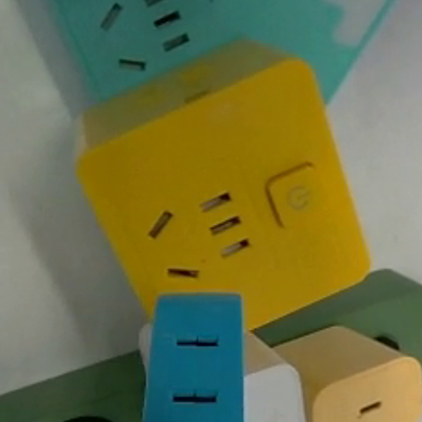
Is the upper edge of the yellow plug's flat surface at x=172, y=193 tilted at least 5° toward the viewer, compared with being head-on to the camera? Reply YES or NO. YES
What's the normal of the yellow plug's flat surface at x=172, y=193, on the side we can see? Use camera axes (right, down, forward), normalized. (0.15, 0.28, -0.95)
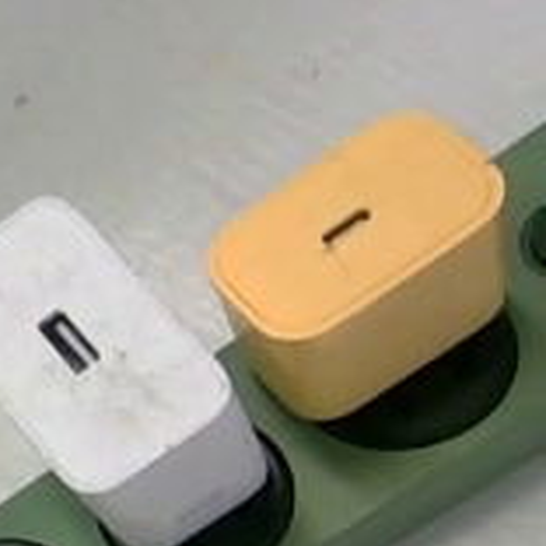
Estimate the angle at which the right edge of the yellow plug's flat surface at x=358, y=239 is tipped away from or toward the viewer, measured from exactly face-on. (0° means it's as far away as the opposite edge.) toward by 7°
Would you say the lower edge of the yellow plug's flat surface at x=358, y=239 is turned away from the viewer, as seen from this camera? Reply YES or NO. NO
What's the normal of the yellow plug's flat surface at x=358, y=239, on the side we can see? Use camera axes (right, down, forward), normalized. (-0.15, -0.39, -0.91)
